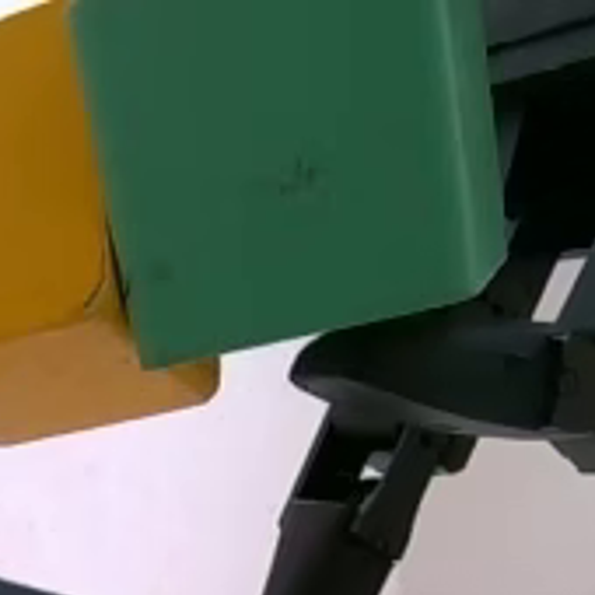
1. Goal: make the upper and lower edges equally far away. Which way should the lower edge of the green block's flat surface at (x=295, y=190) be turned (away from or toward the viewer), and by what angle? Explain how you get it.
Normal (right, down, forward): (-0.17, 0.19, -0.97)
Result: turn it 8 degrees toward the viewer
